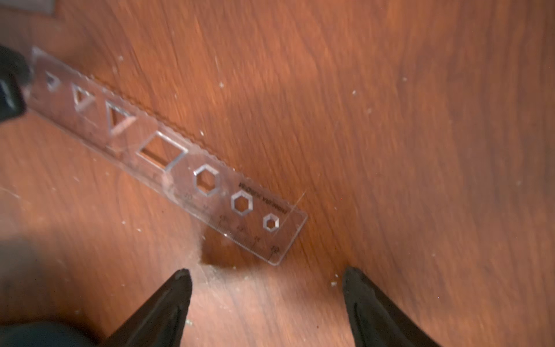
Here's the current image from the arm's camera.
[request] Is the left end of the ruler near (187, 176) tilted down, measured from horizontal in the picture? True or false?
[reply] false
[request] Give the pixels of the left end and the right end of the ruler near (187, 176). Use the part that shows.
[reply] (14, 67) and (295, 243)
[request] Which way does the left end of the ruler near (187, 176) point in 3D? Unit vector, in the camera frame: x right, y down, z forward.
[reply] [-0.87, -0.50, -0.02]
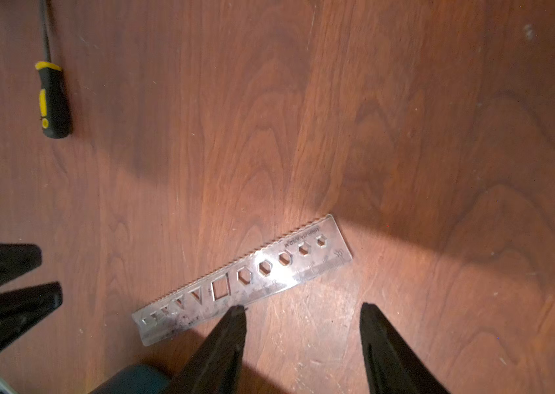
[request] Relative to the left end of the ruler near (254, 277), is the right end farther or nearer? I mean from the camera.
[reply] nearer
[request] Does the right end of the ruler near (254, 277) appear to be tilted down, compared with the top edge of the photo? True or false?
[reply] false
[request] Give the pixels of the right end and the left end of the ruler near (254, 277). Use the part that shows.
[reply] (343, 236) and (134, 331)
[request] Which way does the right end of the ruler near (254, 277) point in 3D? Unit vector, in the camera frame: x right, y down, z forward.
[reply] [0.79, -0.43, -0.43]
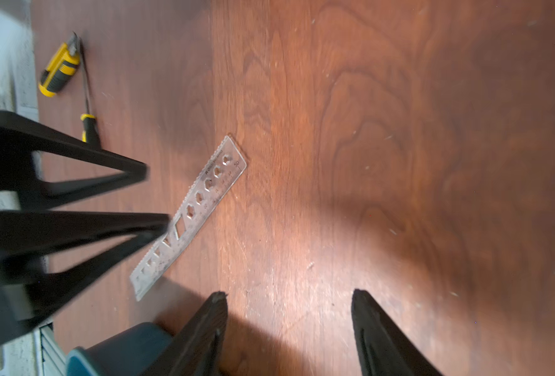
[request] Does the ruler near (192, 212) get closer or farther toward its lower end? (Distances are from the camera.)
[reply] farther
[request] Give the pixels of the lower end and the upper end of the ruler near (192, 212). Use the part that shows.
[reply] (132, 298) and (239, 145)
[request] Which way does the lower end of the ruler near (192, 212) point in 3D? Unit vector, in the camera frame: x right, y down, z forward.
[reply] [-0.62, 0.65, 0.45]
